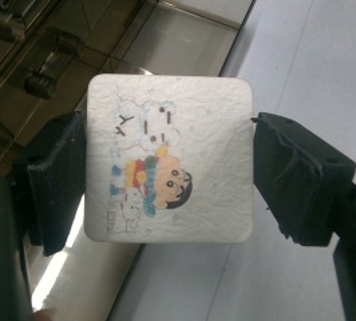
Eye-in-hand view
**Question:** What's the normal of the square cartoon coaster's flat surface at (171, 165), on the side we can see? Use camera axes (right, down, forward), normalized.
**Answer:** (0.11, -0.13, -0.99)

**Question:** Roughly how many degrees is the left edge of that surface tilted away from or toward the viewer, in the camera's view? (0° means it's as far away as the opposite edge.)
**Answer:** 5° toward the viewer

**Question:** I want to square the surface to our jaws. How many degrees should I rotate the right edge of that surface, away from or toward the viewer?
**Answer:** Turn it 1° toward the viewer

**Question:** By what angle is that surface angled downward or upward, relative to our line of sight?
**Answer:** 7° upward

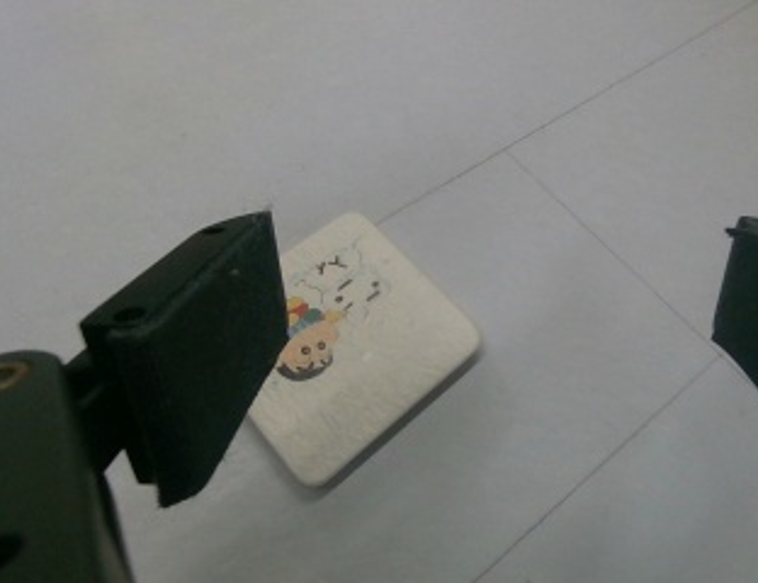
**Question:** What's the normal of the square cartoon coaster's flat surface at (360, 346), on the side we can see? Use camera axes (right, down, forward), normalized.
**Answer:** (-0.11, -0.45, -0.89)

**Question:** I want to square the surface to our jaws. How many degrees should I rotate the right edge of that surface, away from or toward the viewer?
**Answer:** Turn it 2° toward the viewer

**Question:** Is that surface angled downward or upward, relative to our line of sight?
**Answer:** Upward

